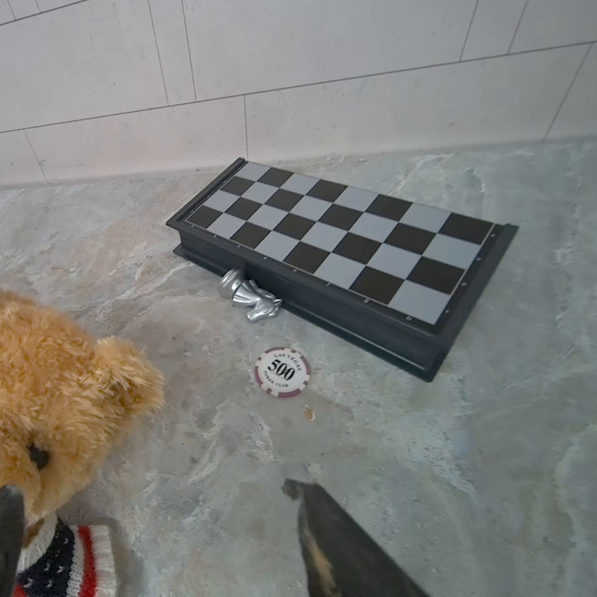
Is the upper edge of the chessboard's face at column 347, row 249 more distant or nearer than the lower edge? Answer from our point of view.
More distant.
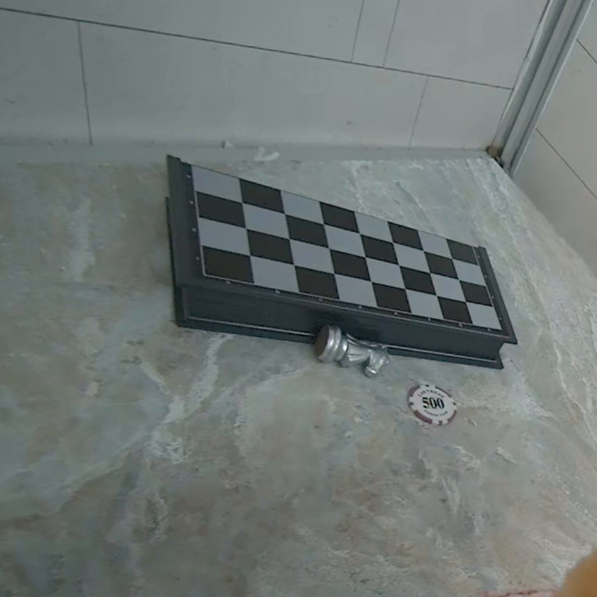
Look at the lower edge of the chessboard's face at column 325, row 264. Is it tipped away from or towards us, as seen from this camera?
Towards us.
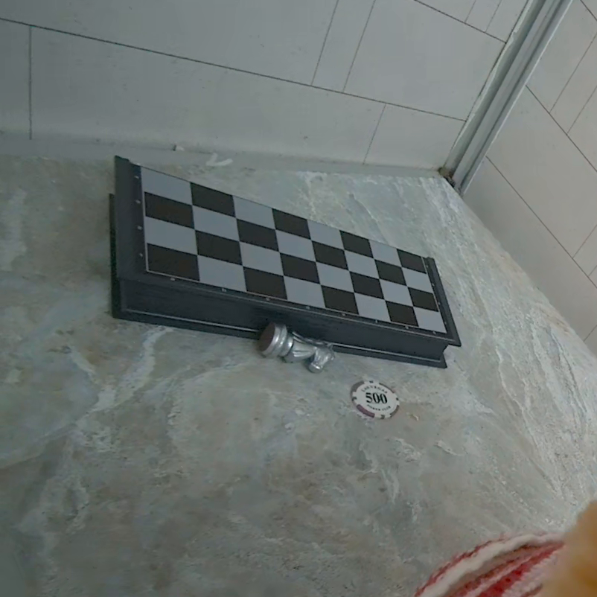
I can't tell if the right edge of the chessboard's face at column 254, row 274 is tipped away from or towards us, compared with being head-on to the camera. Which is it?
Away from us.
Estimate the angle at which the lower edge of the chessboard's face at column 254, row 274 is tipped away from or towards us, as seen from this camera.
47 deg towards us.
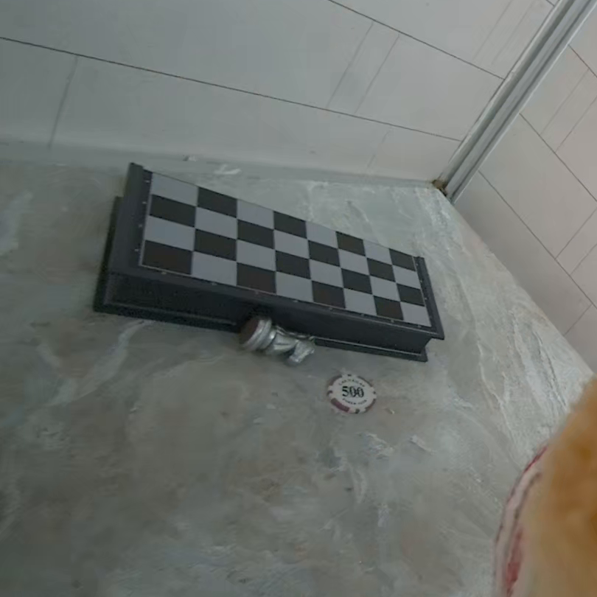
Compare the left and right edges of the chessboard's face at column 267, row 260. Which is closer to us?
The left edge.
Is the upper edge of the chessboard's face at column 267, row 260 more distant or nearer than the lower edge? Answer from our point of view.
More distant.
